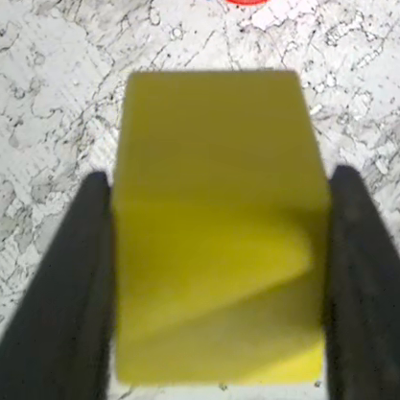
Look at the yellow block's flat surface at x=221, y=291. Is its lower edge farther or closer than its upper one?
farther
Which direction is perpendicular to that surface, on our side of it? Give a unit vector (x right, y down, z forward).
(-0.01, 0.63, -0.77)
